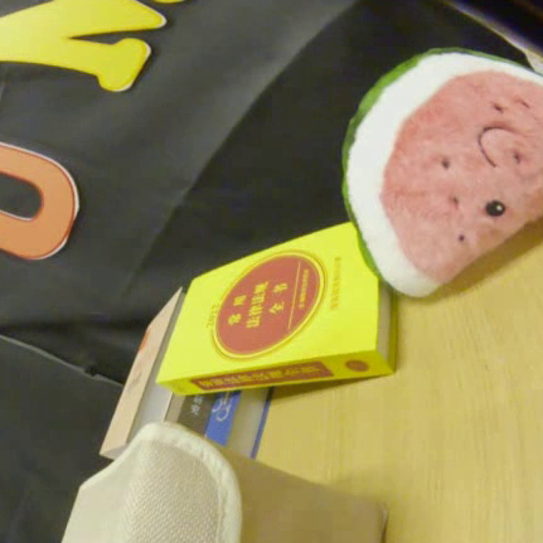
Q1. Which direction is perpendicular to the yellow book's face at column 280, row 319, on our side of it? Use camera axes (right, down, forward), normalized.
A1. (-0.57, -0.61, -0.54)

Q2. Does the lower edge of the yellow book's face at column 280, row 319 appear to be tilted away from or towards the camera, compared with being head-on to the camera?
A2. Towards the camera.

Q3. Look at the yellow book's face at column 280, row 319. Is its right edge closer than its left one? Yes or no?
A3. Yes.

